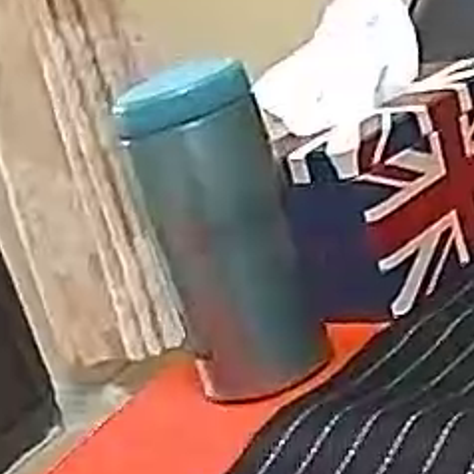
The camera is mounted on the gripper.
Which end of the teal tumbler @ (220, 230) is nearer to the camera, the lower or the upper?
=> The upper end
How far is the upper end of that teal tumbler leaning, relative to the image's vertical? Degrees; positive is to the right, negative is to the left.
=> -17
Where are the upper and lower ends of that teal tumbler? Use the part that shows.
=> (171, 68) and (272, 393)
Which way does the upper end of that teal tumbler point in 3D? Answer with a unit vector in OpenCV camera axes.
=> [-0.30, -0.92, -0.27]
